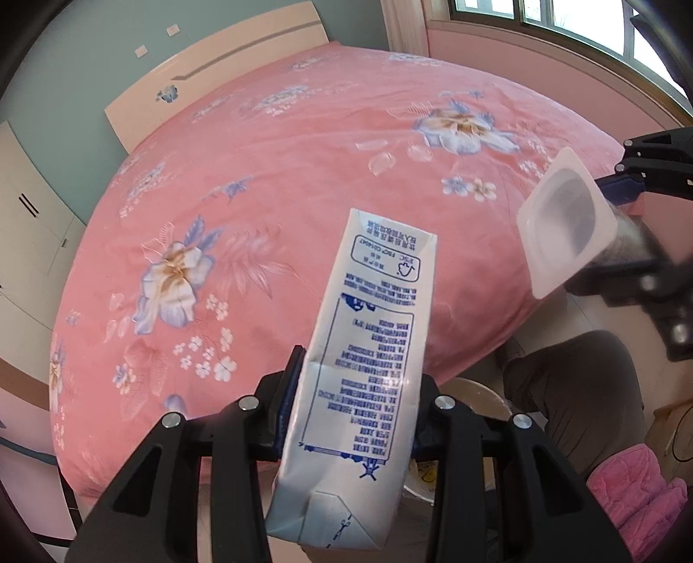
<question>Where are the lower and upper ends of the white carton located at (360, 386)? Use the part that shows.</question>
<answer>(318, 548) and (393, 216)</answer>
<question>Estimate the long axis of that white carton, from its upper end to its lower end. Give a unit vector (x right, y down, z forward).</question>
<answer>[-0.23, 0.84, -0.49]</answer>
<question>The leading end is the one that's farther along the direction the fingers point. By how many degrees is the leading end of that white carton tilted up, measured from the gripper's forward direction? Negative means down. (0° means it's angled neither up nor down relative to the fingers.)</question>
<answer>46</answer>
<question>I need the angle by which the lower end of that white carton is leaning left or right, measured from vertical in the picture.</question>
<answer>Left by 13°</answer>
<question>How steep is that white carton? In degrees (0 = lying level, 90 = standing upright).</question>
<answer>1°</answer>
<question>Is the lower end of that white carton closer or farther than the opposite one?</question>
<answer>Closer</answer>
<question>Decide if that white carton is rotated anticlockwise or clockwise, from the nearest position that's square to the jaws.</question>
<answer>Clockwise</answer>
